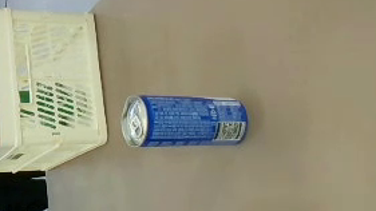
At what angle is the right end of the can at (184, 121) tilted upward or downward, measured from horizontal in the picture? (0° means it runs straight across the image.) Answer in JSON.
{"direction": "down", "degrees": 3}

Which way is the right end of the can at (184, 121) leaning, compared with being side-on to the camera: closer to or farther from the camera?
farther

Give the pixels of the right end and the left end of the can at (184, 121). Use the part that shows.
(246, 126) and (122, 118)

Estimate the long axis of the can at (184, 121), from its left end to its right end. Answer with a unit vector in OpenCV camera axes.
(0.88, 0.05, 0.46)

